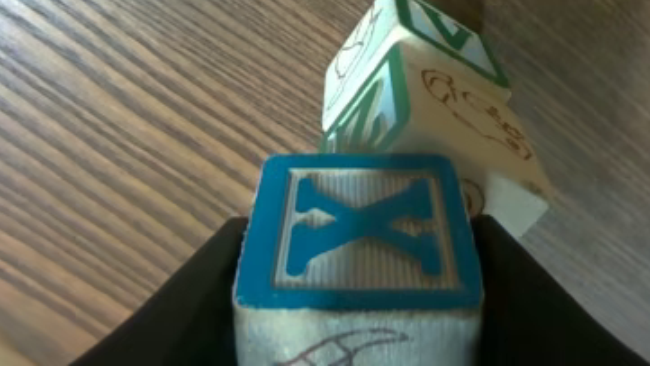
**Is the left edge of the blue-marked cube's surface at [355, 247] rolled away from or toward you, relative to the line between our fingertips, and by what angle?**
1 degree toward.

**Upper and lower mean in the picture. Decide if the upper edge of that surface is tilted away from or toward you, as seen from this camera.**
Away.

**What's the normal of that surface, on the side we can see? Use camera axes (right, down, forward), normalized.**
x=-0.02, y=-0.69, z=-0.73

